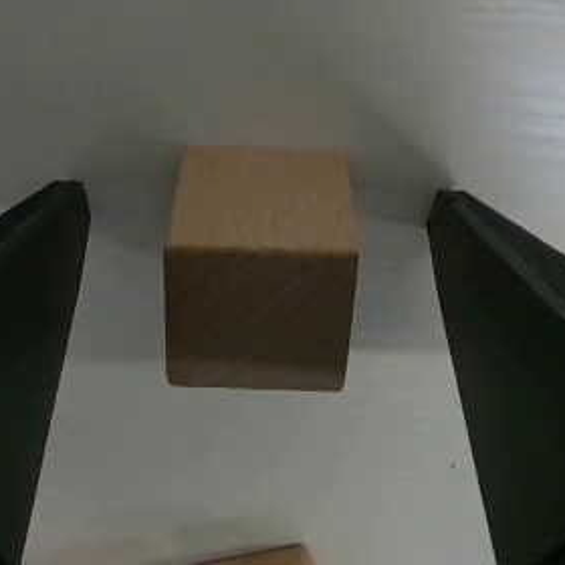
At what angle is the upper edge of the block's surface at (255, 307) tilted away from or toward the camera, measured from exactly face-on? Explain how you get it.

Normal (right, down, forward): [0.02, 0.58, -0.82]
Result: 37° toward

